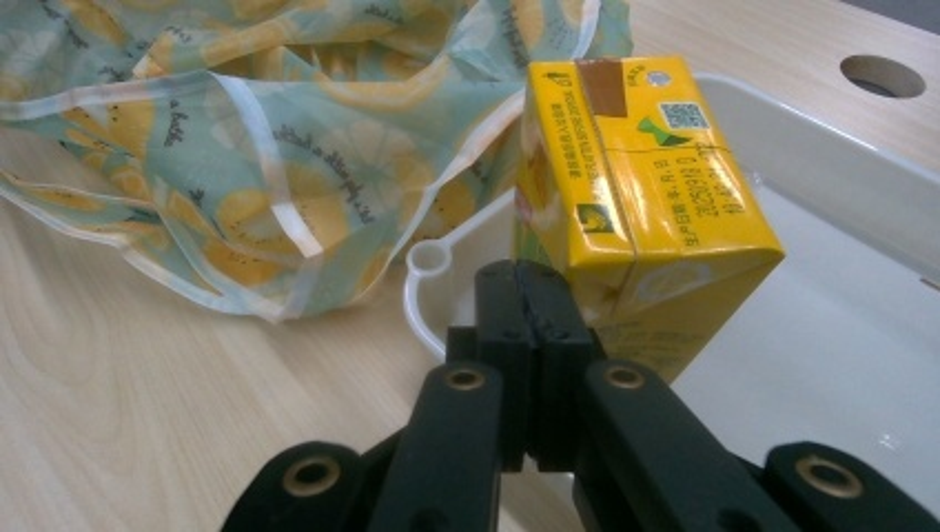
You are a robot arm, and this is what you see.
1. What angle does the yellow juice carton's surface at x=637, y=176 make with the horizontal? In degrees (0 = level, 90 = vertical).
10°
